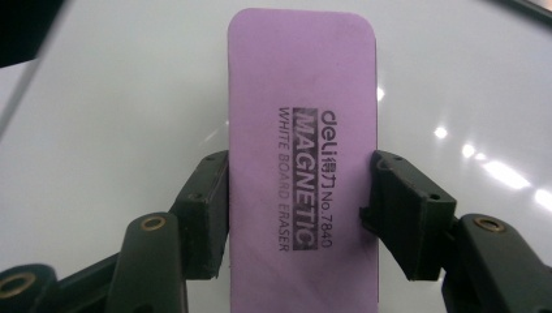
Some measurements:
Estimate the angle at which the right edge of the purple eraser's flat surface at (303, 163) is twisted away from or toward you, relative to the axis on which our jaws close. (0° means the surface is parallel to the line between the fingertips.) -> away from me by 5°
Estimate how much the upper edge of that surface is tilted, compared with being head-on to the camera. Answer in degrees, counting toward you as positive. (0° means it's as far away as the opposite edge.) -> 2
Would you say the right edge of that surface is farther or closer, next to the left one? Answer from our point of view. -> farther
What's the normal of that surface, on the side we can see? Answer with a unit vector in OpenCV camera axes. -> (0.09, 0.01, -1.00)
